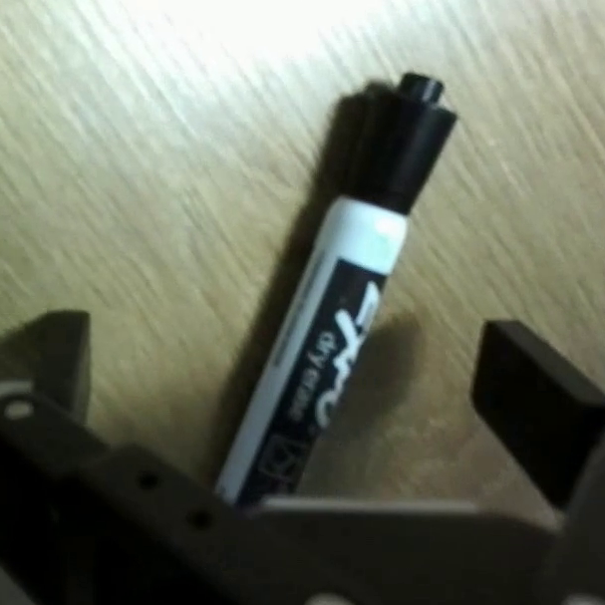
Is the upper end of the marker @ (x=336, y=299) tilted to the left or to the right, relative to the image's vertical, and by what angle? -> Right by 24°
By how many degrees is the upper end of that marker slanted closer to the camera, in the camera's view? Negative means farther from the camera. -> 3
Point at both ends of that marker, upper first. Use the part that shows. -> (x=433, y=77) and (x=244, y=510)
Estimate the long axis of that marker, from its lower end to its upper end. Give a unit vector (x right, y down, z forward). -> (0.39, -0.92, -0.07)
